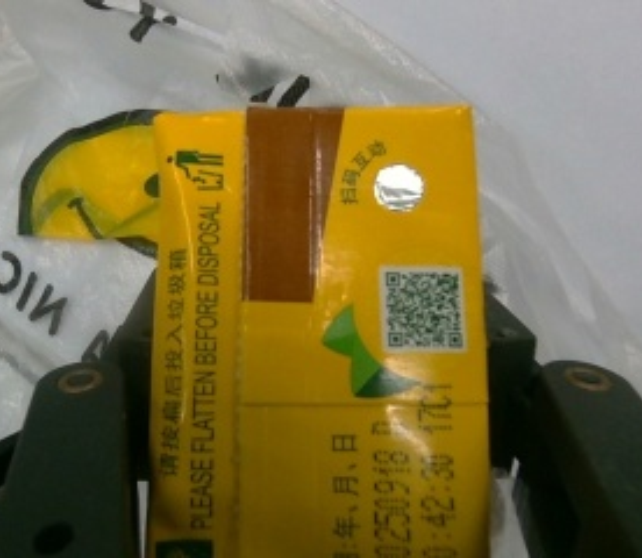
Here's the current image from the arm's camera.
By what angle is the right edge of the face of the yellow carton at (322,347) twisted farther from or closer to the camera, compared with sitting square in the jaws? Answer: closer by 3 deg
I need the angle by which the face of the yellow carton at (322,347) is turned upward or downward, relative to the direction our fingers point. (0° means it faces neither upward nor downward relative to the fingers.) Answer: up by 25 deg
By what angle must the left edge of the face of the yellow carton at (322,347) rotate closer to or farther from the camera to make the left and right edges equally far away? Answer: turn it farther from the camera by 3 deg
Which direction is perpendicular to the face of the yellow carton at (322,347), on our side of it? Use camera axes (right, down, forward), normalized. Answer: [0.05, -0.12, -0.99]
